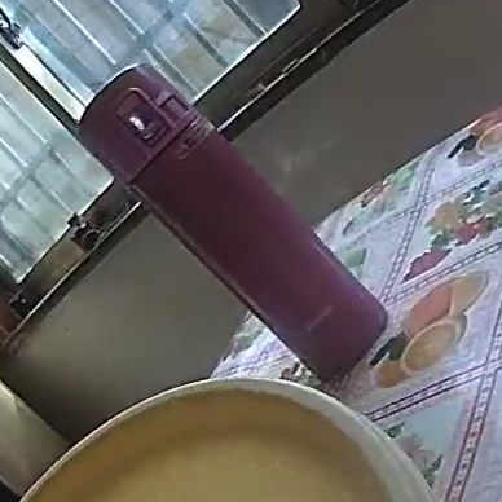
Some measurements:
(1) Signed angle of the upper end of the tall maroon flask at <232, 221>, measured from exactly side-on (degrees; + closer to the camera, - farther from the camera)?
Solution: 8
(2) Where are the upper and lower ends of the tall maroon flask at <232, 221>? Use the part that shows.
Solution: <103, 88> and <362, 356>
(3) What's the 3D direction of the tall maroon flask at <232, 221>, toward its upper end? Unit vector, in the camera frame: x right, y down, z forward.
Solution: x=-0.69, y=-0.70, z=-0.18
